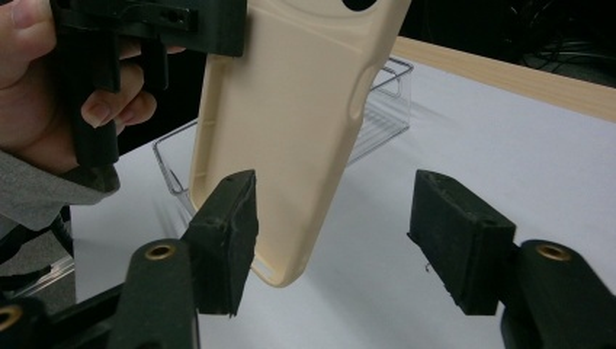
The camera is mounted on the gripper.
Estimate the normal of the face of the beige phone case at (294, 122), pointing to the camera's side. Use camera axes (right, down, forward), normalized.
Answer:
(-0.70, 0.14, -0.71)
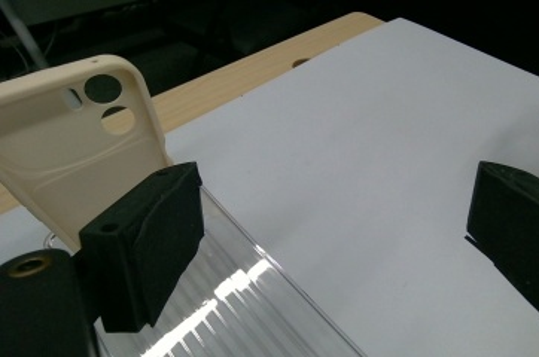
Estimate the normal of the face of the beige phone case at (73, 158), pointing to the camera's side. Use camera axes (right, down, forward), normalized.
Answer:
(0.64, 0.53, -0.56)
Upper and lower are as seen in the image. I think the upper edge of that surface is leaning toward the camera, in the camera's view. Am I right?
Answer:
yes
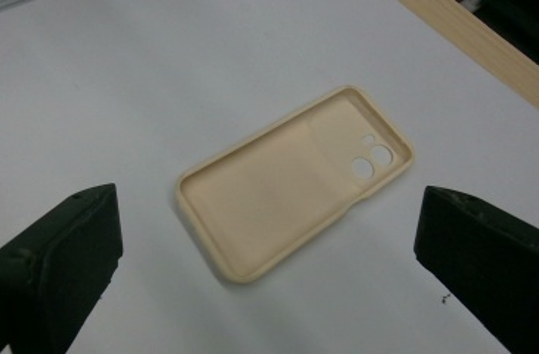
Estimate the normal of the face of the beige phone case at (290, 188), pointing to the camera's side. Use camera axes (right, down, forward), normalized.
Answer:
(0.22, -0.37, -0.90)
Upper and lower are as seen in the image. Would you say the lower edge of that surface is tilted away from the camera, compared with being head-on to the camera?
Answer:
no
